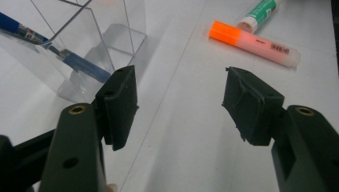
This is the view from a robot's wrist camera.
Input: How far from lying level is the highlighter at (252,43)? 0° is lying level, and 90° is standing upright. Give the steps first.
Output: Ends: left (211,28); right (299,61)
Axis, right to left (right, down, forward): x=-0.91, y=-0.40, z=0.14
Up: x=0.04, y=-0.46, z=-0.89
Result: 1°
